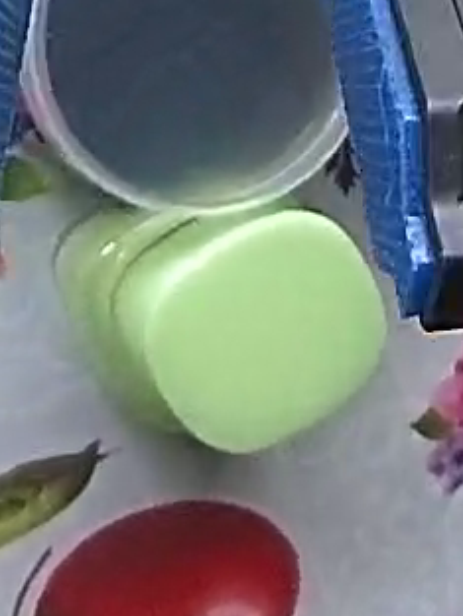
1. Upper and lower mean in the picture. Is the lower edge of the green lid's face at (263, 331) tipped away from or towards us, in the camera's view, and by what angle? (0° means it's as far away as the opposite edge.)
away by 16°
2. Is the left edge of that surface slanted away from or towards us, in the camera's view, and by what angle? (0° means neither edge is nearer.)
towards by 26°
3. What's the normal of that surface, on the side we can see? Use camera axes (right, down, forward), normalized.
[0.40, 0.24, -0.88]
